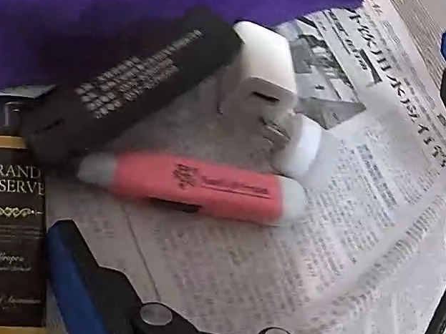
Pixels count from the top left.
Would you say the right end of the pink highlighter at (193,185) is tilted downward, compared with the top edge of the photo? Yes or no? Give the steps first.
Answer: Ends: right (306,207); left (79,162)
Result: yes
